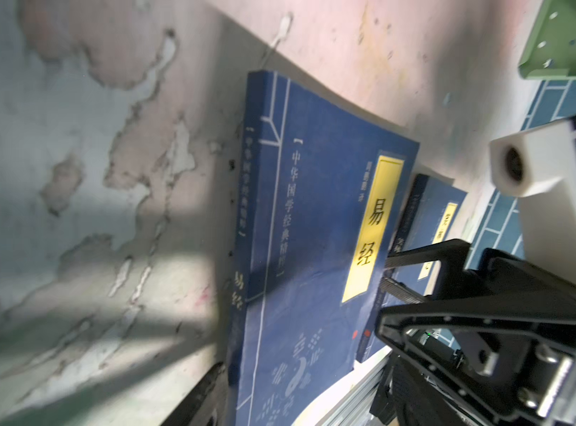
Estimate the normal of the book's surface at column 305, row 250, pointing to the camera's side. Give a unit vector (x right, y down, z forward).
(0.64, 0.29, -0.71)
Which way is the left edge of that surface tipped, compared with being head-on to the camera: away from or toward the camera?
toward
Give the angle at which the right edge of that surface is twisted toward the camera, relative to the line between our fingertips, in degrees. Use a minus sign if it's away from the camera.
-44
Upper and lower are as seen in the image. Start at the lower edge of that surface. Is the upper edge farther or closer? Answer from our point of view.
closer
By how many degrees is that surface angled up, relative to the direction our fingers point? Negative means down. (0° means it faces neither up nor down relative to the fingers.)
-2
